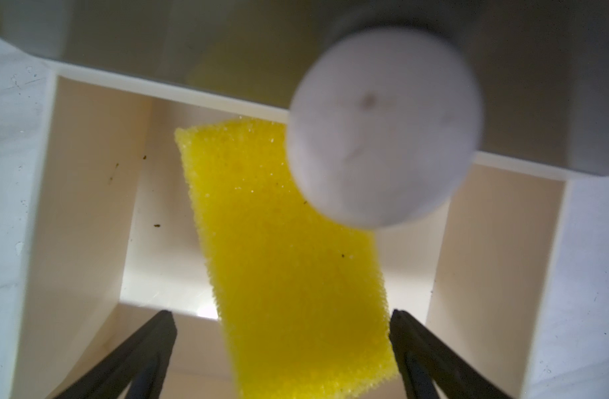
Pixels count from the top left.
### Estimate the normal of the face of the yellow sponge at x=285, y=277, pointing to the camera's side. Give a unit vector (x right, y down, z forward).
[0.13, 0.04, -0.99]

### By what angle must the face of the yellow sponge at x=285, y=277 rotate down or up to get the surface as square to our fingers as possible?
Turn it down by 25 degrees

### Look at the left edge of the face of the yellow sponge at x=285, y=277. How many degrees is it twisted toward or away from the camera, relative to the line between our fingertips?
Toward the camera by 2 degrees

